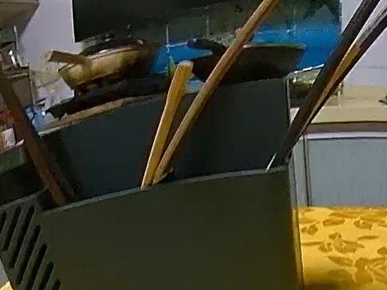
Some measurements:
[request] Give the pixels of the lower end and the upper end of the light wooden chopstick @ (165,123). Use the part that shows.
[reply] (146,187) and (187,61)
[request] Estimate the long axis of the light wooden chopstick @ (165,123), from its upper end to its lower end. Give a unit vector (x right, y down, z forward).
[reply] [-0.26, 0.81, 0.53]
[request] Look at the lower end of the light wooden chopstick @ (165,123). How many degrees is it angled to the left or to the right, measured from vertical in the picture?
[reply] left by 18 degrees
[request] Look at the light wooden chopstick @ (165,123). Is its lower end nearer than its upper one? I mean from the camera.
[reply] no
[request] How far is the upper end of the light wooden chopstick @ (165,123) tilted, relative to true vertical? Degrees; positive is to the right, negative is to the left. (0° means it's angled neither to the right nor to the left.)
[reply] 25
